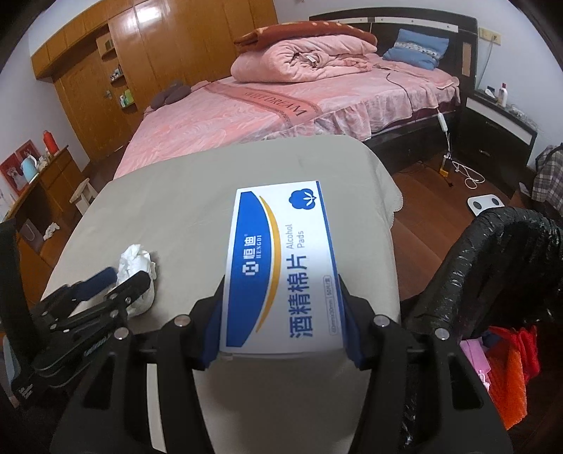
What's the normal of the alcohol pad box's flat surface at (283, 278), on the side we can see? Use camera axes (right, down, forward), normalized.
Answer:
x=-0.11, y=-0.59, z=-0.80
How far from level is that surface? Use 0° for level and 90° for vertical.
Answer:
6°
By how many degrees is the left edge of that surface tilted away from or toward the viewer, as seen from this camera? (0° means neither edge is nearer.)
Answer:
away by 6°
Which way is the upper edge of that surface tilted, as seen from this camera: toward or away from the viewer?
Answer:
away
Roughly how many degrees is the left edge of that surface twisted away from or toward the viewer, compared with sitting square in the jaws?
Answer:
away by 6°
